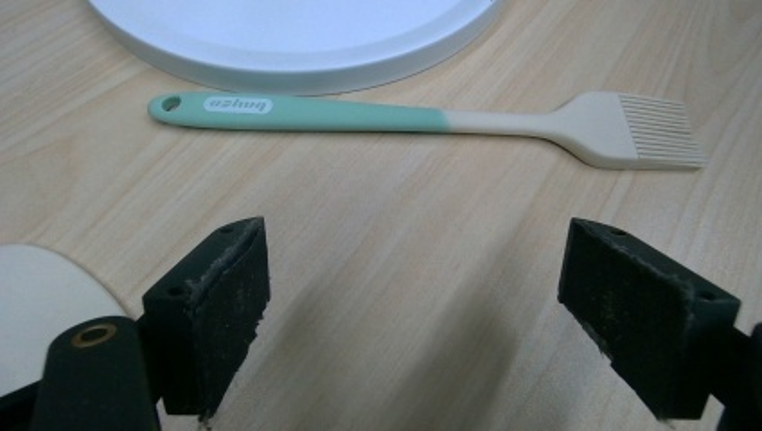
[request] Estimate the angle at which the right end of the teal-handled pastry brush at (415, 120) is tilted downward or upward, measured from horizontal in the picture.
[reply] down by 3 degrees
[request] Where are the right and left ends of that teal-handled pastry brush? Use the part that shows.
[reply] (710, 135) and (148, 107)
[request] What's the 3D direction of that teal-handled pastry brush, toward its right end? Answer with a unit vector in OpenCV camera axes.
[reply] x=1.00, y=0.04, z=0.03
